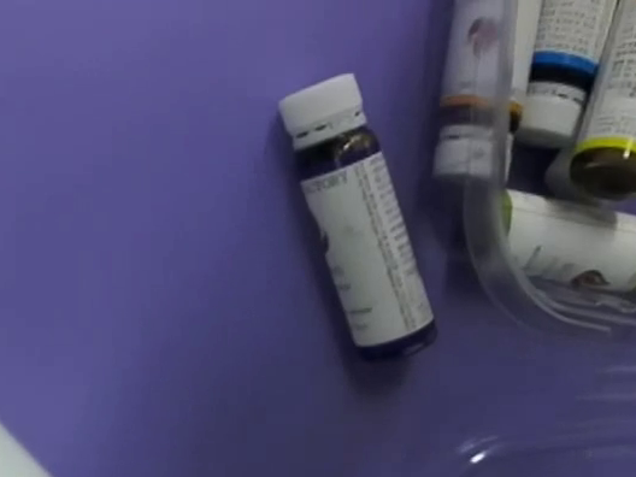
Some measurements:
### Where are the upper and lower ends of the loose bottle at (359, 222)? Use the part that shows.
(317, 83) and (399, 353)

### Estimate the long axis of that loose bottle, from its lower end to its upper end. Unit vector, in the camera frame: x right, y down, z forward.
x=-0.31, y=-0.95, z=-0.09

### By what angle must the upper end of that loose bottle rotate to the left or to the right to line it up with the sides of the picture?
Turn it 17 deg right.

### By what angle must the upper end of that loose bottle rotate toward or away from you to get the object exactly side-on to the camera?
Turn it 5 deg away from me.

